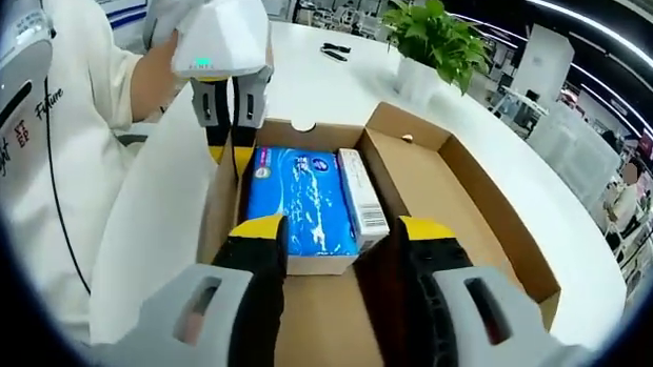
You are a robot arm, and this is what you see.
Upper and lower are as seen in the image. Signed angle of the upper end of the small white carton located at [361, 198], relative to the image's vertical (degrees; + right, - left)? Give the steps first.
Ends: upper [344, 147]; lower [378, 248]
Result: -19

